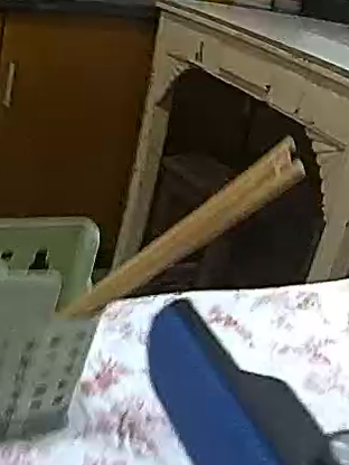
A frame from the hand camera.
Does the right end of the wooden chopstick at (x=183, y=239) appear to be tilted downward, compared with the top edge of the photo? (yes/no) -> No
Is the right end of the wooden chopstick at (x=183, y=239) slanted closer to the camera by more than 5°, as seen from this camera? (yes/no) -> Yes
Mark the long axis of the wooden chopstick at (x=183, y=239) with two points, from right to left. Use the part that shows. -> (x=299, y=153) and (x=62, y=318)
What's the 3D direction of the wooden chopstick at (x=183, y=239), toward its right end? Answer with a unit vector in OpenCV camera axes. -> (0.79, -0.54, -0.29)
